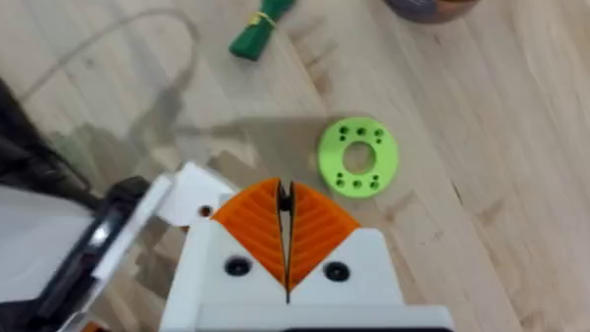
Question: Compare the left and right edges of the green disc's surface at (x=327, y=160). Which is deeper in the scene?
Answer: The right edge

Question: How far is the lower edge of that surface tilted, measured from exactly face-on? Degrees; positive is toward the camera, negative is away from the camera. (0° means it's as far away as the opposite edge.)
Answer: -5

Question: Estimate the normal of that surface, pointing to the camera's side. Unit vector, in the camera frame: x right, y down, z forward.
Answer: [0.09, 0.10, -0.99]

